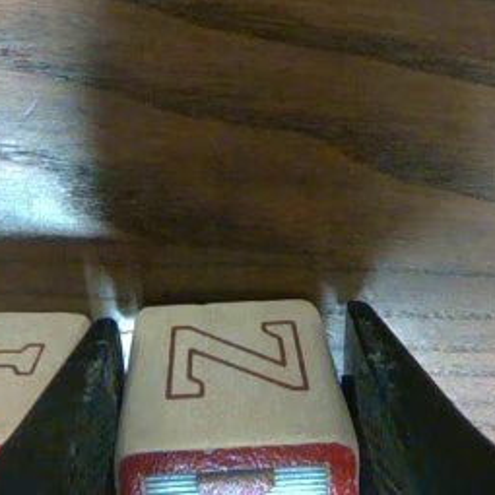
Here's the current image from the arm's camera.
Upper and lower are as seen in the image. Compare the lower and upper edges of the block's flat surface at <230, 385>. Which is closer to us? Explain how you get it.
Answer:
Normal (right, down, forward): x=-0.01, y=-0.86, z=-0.50
Result: lower
